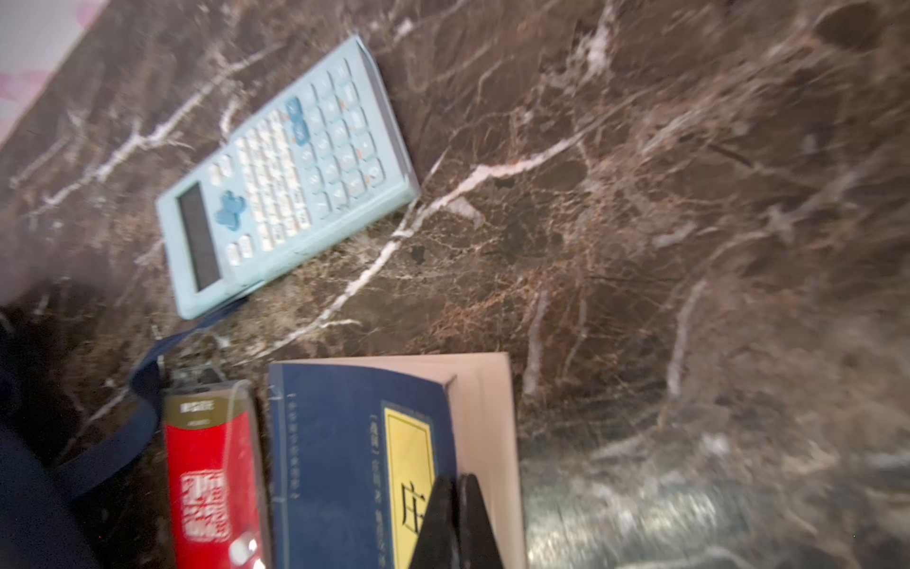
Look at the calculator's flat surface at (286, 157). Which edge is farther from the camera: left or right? the left edge
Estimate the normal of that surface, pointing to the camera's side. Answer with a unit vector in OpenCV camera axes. [-0.32, -0.03, -0.95]
